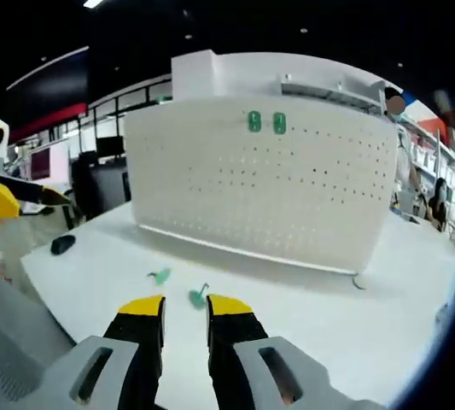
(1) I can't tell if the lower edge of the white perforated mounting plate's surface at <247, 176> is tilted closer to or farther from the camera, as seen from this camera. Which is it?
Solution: farther
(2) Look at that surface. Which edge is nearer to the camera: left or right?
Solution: right
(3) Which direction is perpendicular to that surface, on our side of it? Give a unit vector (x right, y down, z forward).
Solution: (-0.29, 0.33, -0.90)
